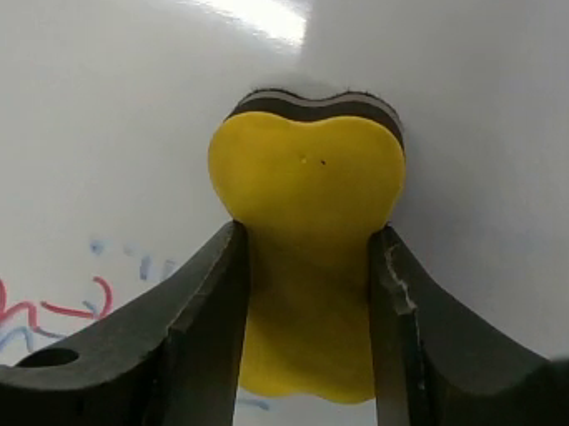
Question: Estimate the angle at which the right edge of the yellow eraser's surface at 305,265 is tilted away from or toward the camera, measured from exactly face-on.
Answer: toward by 8°

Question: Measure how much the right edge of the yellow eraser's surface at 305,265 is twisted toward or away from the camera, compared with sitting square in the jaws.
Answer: toward by 3°

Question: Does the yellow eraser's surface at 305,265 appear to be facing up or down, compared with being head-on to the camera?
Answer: down

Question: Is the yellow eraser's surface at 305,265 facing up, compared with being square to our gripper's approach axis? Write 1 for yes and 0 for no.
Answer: 1

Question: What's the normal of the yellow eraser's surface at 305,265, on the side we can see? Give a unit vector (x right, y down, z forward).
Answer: x=-0.14, y=0.48, z=-0.86

